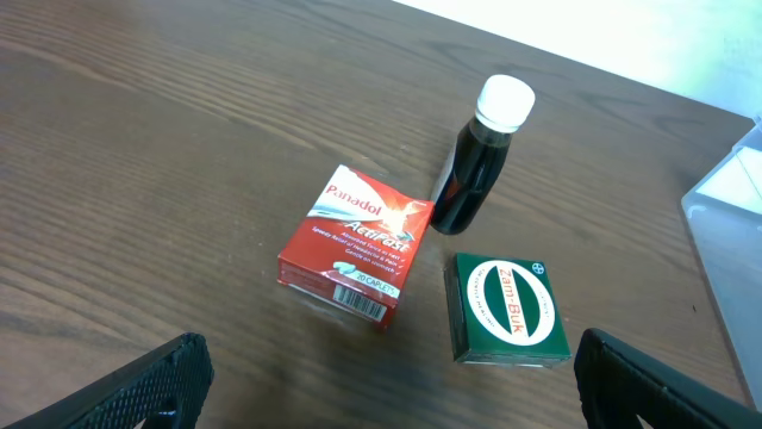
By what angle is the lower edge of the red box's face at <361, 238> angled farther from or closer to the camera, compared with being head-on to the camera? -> 35° closer
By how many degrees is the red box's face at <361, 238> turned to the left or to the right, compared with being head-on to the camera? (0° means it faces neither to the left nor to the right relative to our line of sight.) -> 11° right
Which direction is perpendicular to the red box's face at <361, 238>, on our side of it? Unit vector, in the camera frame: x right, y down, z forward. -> (0.20, -0.62, -0.76)
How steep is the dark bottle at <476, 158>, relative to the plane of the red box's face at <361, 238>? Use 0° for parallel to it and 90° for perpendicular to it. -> 80°
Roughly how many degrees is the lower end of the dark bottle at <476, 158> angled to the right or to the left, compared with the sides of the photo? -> 24° left
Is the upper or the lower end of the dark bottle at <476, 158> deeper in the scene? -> Lower
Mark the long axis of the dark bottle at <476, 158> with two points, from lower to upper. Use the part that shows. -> <444, 233> and <511, 77>
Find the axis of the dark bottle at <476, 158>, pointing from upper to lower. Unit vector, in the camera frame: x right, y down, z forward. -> (-0.21, 0.74, 0.64)
